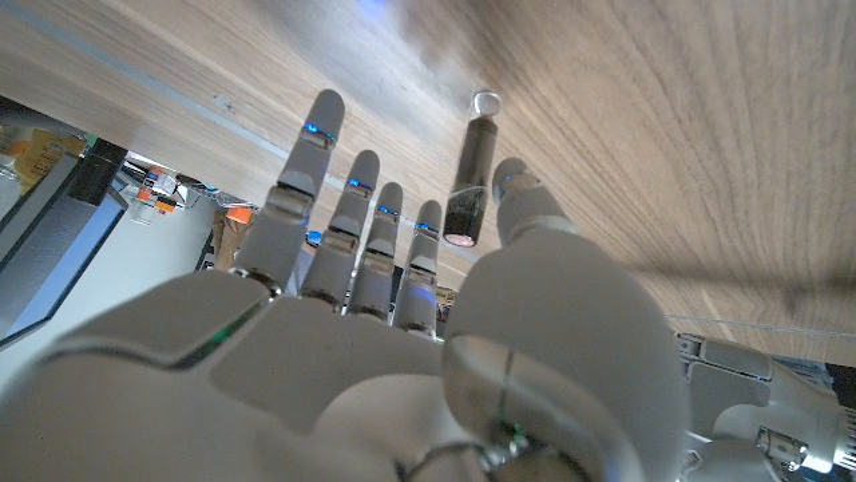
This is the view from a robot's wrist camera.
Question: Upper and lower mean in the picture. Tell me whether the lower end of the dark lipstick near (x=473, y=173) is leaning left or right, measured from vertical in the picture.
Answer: Left.

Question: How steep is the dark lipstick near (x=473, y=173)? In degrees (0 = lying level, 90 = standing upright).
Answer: 87°.

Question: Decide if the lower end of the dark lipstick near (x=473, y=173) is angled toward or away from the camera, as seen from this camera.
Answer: Toward.

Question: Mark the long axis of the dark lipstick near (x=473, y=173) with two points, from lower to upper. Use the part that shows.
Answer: (x=458, y=246) and (x=489, y=91)

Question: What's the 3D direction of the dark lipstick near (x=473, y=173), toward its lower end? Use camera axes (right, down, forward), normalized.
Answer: [-0.23, 0.92, -0.33]

